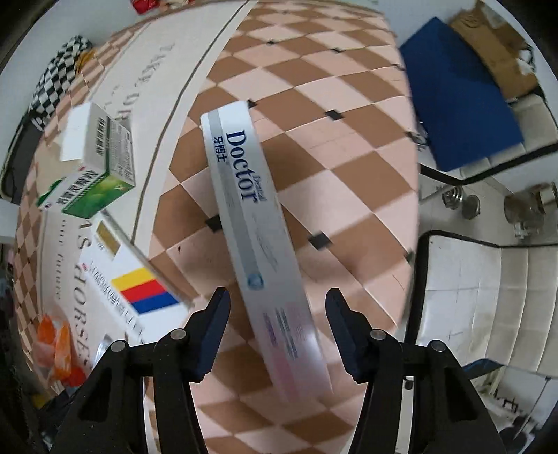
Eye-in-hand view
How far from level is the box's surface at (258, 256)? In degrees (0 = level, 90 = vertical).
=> 2 deg.
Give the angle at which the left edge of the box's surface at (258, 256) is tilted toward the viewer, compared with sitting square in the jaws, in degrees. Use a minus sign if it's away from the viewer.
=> 0
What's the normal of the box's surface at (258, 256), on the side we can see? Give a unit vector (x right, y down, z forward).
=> [0.00, -0.12, -0.99]
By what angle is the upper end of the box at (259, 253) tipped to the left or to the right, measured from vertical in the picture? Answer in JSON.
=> {"direction": "left", "degrees": 15}
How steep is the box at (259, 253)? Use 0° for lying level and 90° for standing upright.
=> 1 deg.
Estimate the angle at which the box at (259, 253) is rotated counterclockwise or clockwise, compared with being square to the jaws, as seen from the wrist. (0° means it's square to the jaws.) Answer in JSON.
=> {"direction": "CCW", "degrees": 16}
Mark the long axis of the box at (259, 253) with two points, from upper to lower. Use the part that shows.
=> (224, 104) and (302, 400)
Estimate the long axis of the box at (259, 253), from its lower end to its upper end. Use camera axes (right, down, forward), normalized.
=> [-0.26, -0.96, 0.12]
